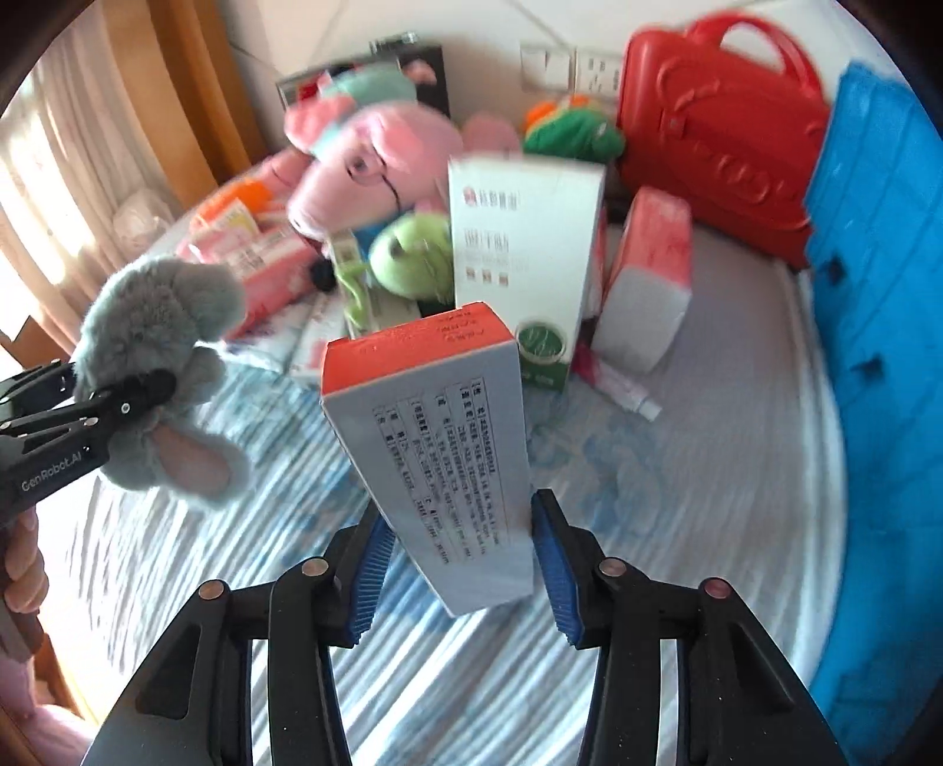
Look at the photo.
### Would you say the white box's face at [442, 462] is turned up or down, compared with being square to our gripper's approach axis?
Down

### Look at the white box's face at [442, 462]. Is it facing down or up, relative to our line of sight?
Down

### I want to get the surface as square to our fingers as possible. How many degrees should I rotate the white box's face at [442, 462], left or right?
Turn it left by 15 degrees

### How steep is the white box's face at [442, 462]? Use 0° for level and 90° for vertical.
67 degrees

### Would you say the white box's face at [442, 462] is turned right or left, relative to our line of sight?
Right

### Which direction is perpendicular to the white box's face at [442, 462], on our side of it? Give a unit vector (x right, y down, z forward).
(0.26, 0.51, -0.82)

